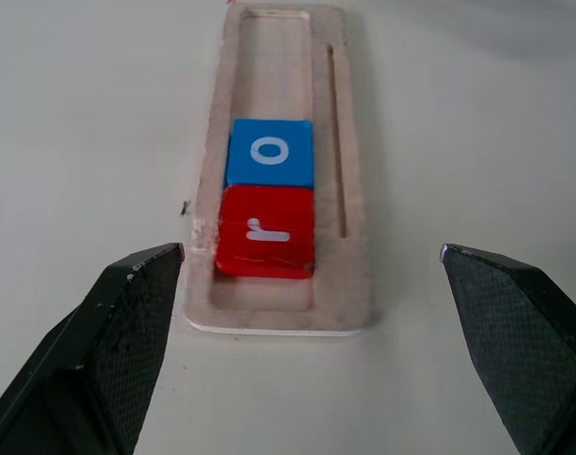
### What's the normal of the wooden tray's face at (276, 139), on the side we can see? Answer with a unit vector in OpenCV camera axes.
x=0.05, y=-0.47, z=-0.88

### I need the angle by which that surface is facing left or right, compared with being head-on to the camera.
1° right

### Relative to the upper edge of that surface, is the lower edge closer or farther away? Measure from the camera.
closer

